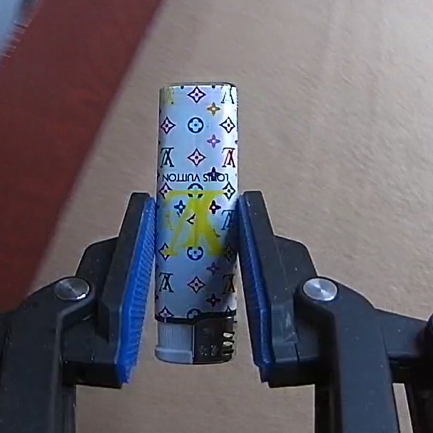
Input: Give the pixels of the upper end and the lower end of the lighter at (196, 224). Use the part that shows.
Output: (196, 82) and (196, 364)
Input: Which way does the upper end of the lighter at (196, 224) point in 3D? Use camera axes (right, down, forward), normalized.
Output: (-0.01, -1.00, 0.05)
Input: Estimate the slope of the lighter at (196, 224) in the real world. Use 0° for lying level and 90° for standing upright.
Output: 8°
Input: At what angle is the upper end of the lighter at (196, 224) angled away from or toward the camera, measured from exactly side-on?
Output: Away by 2°
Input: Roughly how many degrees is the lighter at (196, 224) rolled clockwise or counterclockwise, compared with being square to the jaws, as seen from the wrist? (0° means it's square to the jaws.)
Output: 0°
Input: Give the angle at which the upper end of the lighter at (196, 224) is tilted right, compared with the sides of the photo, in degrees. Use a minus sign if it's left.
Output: 0
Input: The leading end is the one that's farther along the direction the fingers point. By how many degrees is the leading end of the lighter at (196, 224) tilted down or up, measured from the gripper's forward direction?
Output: Up by 56°
